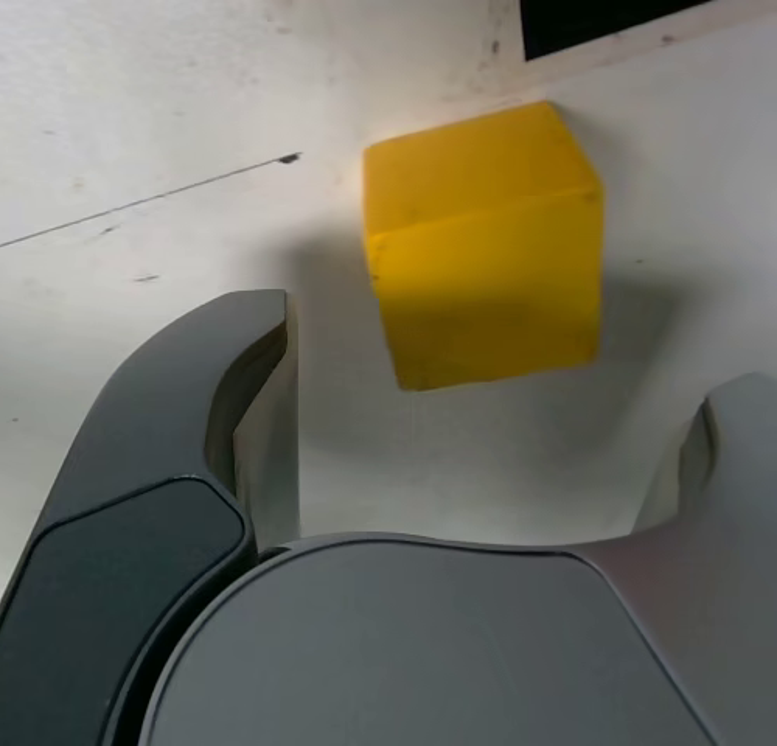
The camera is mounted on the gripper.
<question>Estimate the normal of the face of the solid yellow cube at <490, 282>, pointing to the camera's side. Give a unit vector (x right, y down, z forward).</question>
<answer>x=0.05, y=0.61, z=-0.79</answer>
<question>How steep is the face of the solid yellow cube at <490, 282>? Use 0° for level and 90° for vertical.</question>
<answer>5°.</answer>
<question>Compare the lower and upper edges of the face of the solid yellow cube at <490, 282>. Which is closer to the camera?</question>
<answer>Upper.</answer>
